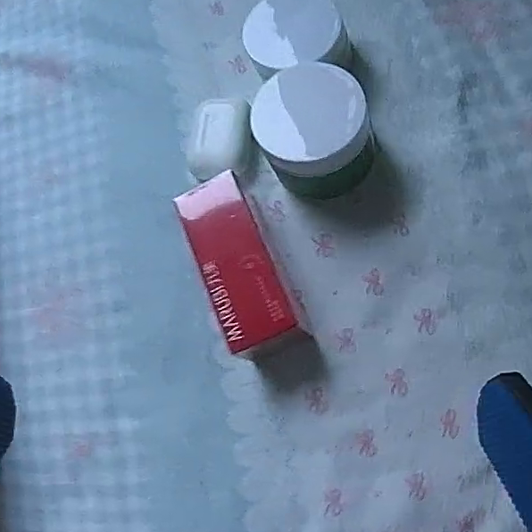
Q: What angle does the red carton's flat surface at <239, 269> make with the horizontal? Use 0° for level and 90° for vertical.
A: 1°
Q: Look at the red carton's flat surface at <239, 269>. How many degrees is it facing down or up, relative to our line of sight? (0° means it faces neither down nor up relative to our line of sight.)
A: 16° up
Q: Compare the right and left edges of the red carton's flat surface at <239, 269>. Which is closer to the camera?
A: the right edge
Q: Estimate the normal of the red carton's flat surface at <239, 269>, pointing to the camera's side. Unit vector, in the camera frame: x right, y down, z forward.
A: [-0.27, -0.27, -0.93]
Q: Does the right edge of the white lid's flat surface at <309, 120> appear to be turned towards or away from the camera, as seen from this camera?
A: towards the camera
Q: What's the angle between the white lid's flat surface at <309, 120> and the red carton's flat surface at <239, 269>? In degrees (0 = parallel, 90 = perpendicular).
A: 1°
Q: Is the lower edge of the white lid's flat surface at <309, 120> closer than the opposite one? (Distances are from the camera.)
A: yes
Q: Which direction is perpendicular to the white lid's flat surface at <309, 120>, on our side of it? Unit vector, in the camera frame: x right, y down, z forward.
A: [-0.27, -0.24, -0.93]
